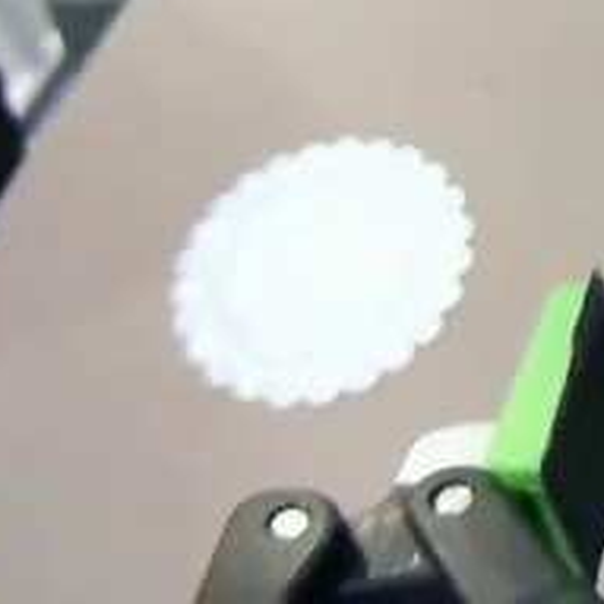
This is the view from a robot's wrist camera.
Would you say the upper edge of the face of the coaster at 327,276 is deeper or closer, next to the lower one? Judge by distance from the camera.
deeper
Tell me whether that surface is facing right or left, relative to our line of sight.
left
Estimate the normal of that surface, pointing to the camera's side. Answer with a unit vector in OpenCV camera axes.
[-0.39, -0.57, -0.72]
